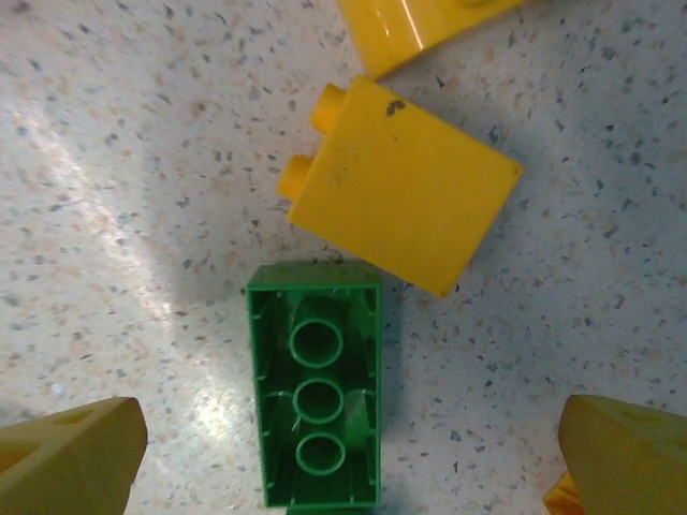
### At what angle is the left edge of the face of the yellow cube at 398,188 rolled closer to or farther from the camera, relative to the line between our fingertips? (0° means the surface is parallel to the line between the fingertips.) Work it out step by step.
Normal (right, down, forward): [0.01, 0.23, -0.97]
Line between the fingertips: [1.00, -0.01, -0.01]
Result: 1 degree closer

